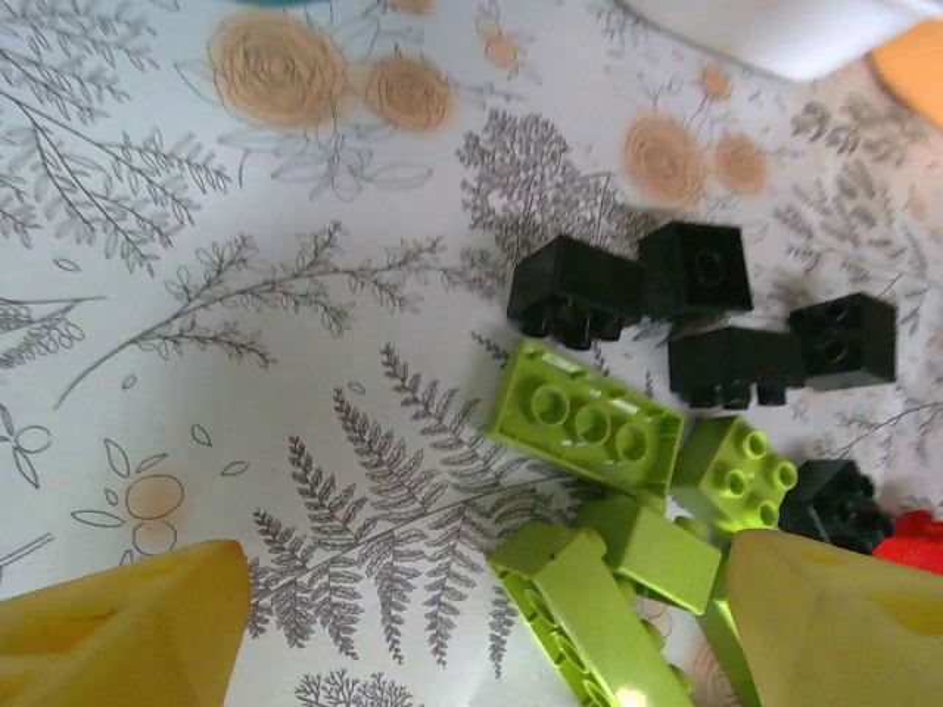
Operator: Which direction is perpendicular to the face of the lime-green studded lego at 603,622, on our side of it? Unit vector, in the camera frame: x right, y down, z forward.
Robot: [0.41, -0.24, -0.88]
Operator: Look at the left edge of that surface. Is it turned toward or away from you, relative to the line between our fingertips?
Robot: Toward me.
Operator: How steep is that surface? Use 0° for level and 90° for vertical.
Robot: 5 deg.
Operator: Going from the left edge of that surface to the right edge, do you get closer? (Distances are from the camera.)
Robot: No.
